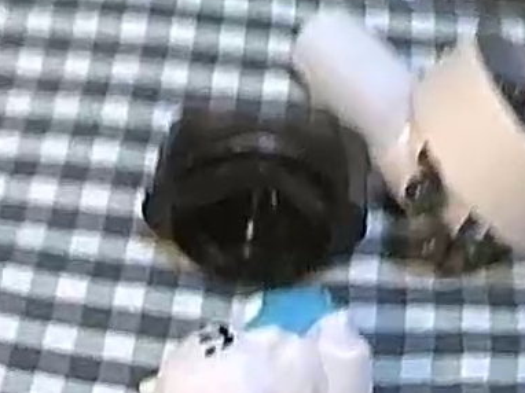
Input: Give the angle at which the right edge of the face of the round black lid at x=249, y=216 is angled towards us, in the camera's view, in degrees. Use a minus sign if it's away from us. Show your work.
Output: Normal (right, down, forward): [-0.01, 0.55, -0.83]
Result: 2
